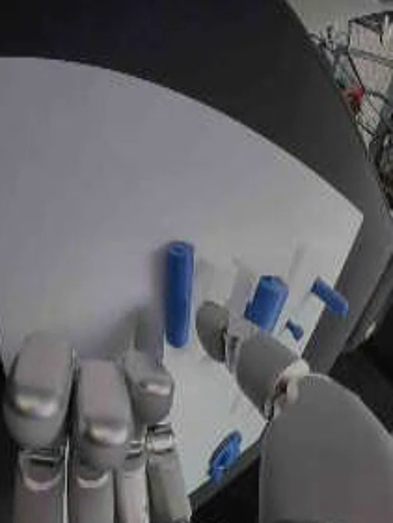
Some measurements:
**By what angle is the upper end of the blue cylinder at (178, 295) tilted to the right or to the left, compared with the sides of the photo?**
To the right by 1°

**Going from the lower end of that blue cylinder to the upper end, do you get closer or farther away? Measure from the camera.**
Closer

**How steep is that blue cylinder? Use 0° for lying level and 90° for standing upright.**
2°

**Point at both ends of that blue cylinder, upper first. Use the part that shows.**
(180, 242) and (177, 346)

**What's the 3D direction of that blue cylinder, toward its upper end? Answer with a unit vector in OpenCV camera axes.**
[0.07, -0.88, -0.46]

